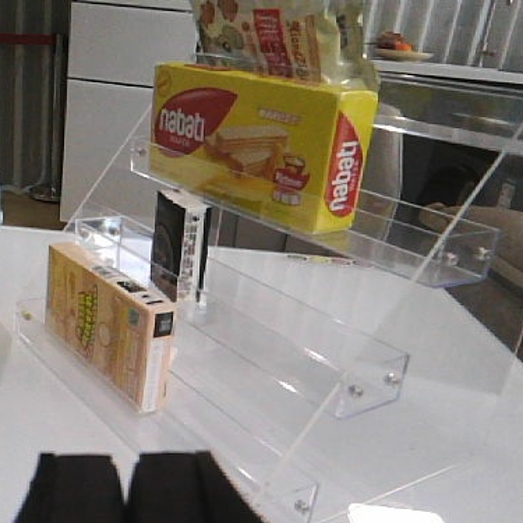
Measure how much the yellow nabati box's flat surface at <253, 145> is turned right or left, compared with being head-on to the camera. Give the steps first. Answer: Normal (right, down, forward): (-0.71, 0.14, -0.70)
Result: left by 46°
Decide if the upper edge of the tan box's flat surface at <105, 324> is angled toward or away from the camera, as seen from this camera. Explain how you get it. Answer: Normal (right, down, forward): (-0.71, 0.07, -0.70)
Result: toward
